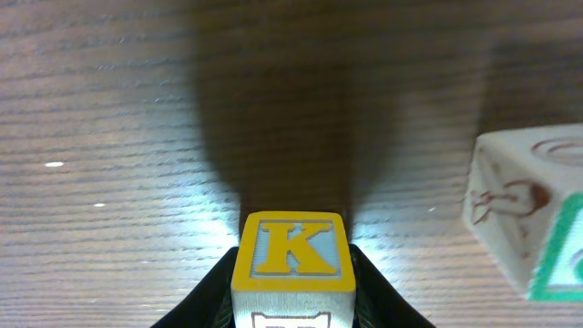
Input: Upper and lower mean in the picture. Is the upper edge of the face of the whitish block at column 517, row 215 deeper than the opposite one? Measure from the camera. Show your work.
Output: Normal (right, down, forward): (-1.00, 0.07, 0.05)
Result: no
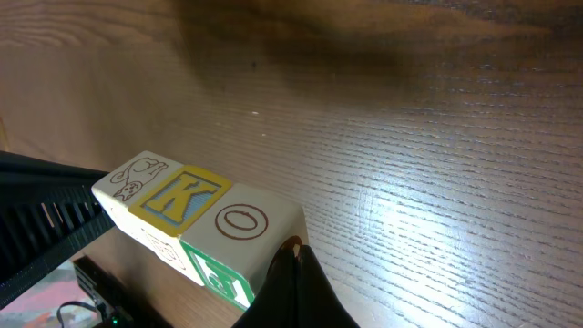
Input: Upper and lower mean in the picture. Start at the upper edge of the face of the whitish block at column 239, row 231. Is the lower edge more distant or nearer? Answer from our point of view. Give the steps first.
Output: Normal (right, down, forward): (-0.14, -0.73, -0.67)
Result: nearer
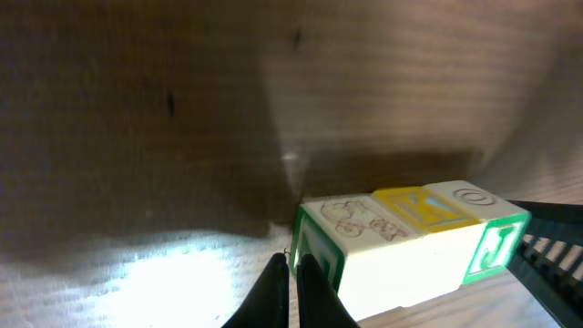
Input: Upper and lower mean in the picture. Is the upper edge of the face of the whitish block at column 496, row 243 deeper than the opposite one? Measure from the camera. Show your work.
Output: Normal (right, down, forward): (0.39, 0.34, -0.86)
Result: no
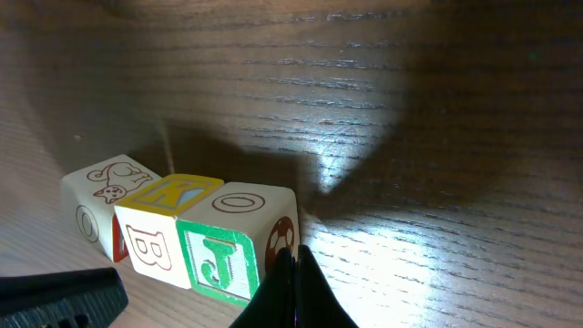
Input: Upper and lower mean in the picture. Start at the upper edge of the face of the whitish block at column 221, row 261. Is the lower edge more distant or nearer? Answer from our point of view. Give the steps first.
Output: Normal (right, down, forward): (-0.39, 0.34, -0.86)
Result: more distant
